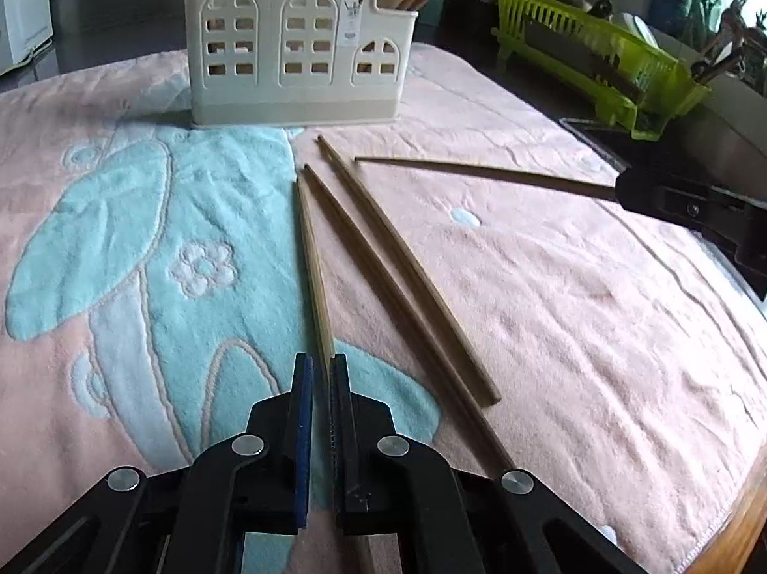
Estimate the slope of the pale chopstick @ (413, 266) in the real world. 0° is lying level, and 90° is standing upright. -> 0°.
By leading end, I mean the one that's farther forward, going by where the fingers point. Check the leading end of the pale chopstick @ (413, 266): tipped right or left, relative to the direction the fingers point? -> Left.
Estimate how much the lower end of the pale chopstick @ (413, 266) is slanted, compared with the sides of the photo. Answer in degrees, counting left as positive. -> -34
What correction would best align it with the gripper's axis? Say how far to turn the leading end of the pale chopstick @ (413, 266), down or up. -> Turn it down by 31°.
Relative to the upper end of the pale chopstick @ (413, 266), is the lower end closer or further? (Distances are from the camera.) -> Closer.
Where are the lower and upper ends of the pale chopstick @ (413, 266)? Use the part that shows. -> (498, 401) and (320, 135)
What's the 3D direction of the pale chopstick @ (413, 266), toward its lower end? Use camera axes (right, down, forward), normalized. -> [0.42, 0.72, -0.55]
